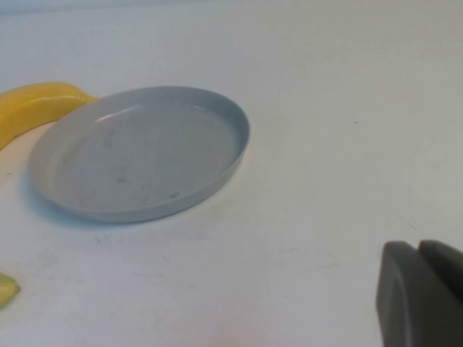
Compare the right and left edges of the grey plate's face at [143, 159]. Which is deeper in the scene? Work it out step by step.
Normal (right, down, forward): (-0.08, -0.79, -0.60)
Result: The left edge.
